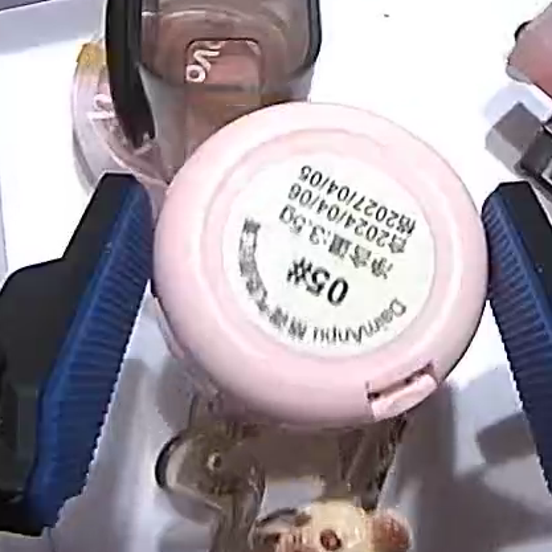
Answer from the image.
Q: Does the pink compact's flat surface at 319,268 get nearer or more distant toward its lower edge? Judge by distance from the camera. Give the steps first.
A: Normal (right, down, forward): x=0.13, y=-0.25, z=-0.96
Result: nearer
